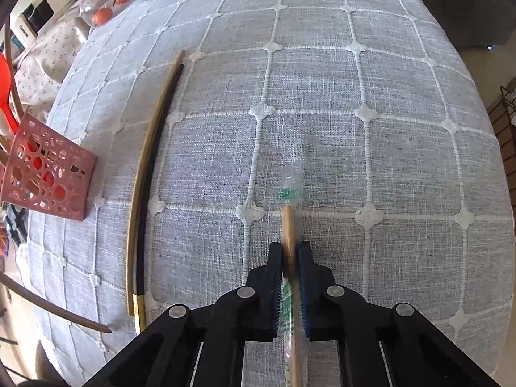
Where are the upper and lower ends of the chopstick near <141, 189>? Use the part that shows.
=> <185, 50> and <138, 333>
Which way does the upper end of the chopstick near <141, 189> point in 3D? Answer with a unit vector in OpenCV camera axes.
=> [0.07, -0.97, 0.21]
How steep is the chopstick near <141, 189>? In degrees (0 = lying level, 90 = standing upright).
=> 1°
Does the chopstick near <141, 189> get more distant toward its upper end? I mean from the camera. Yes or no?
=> Yes
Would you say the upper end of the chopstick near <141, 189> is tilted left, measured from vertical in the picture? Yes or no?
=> No
